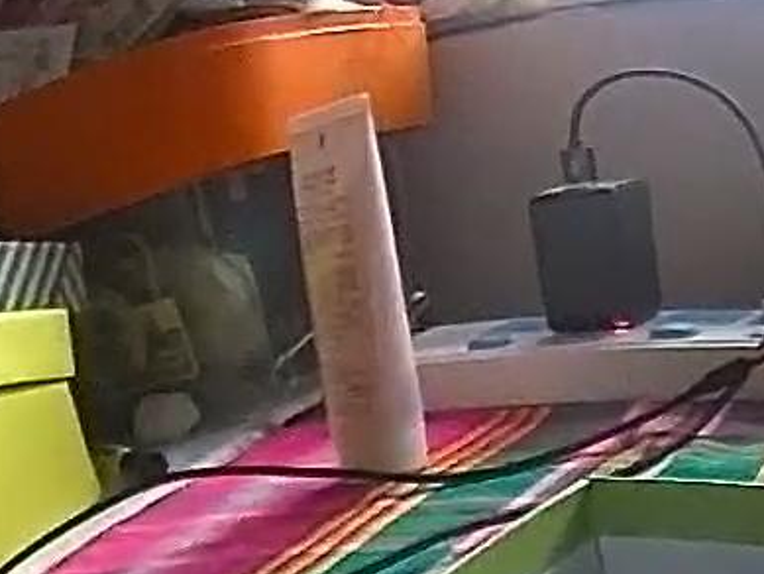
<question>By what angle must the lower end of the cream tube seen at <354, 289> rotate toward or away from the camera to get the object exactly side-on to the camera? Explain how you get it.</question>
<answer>Ends: lower <386, 479>; upper <328, 102>
Axis, upper to lower (right, down, forward): (0.17, 0.98, 0.04)
Result: Turn it toward the camera by 2°.</answer>
